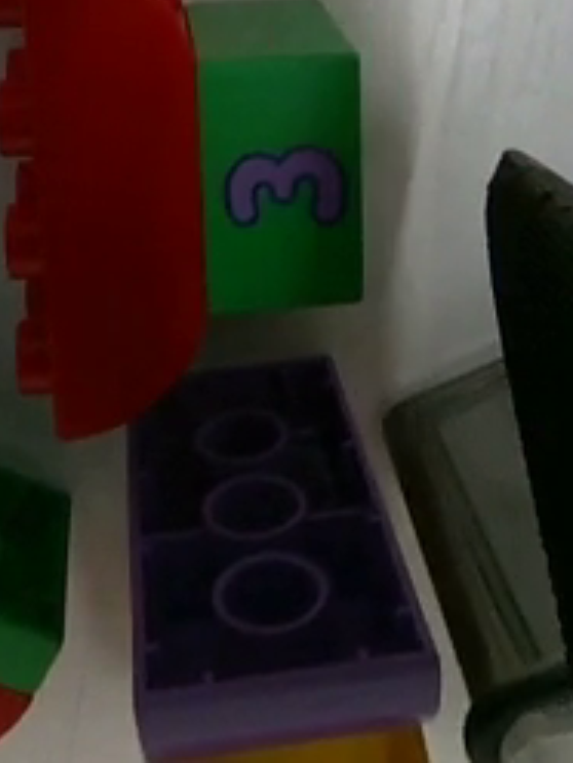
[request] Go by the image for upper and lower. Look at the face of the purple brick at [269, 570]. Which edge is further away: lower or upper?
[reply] upper
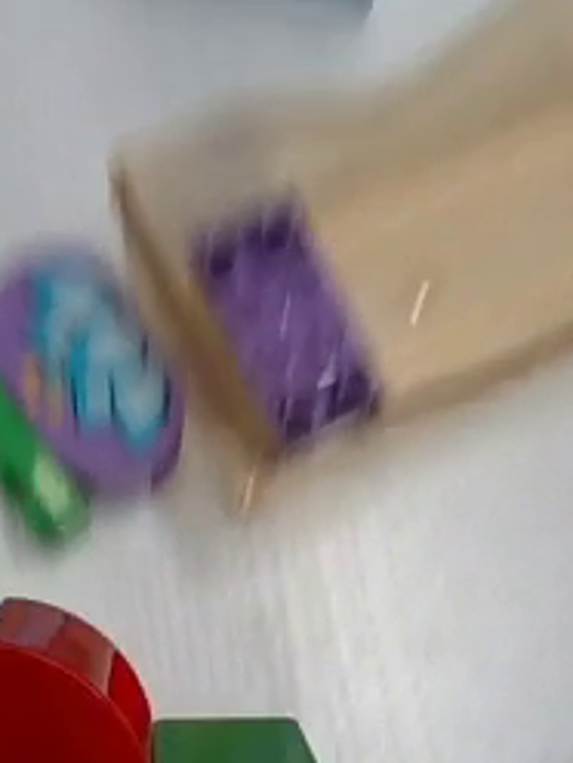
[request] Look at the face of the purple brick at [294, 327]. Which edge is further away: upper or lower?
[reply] upper
